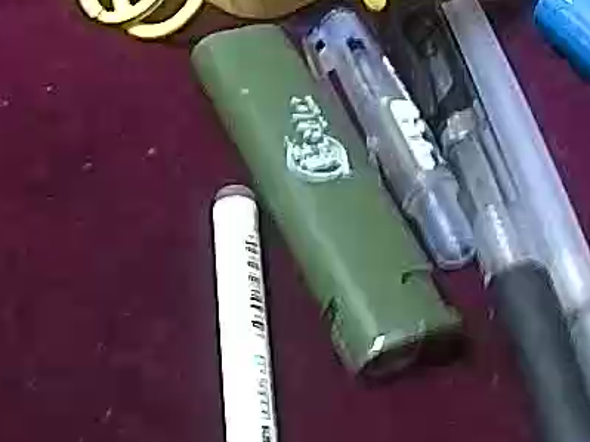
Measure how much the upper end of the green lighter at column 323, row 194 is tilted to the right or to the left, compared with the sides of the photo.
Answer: 28° to the left.
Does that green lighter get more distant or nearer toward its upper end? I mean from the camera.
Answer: More distant.
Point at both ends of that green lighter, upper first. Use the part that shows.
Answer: column 229, row 22 and column 413, row 368
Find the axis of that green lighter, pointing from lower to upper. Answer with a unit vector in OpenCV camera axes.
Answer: [-0.37, -0.76, 0.53]
